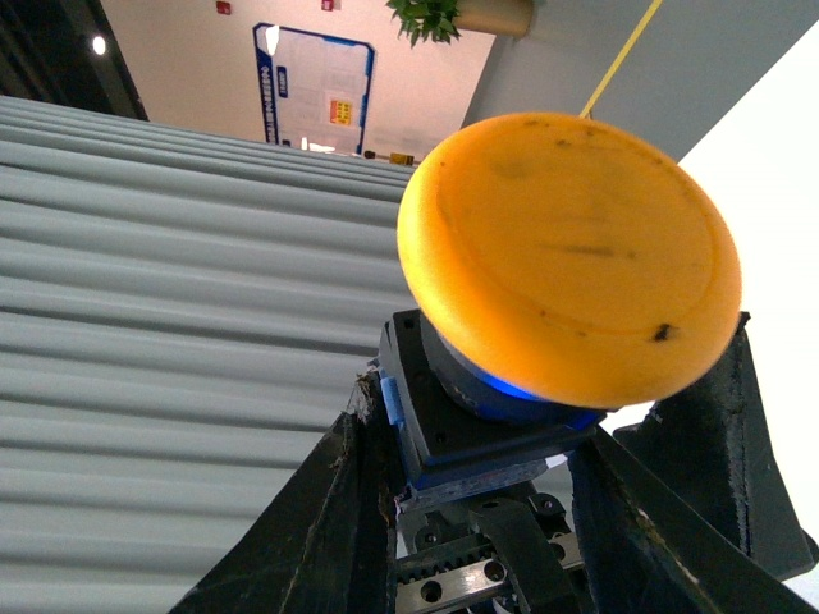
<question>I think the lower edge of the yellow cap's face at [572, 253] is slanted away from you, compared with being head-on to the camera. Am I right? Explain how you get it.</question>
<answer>Normal (right, down, forward): (0.11, -0.35, -0.93)
Result: no</answer>
